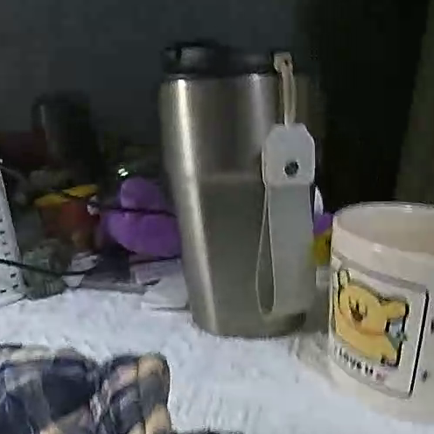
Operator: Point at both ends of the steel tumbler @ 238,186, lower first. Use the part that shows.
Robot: 262,338 and 210,38
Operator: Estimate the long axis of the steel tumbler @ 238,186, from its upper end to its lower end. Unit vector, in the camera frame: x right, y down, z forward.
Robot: x=0.17, y=0.97, z=0.18
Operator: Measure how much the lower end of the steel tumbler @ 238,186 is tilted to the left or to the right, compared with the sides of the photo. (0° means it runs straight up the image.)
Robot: 10 degrees right
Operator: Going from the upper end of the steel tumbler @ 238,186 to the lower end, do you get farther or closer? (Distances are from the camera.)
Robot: farther
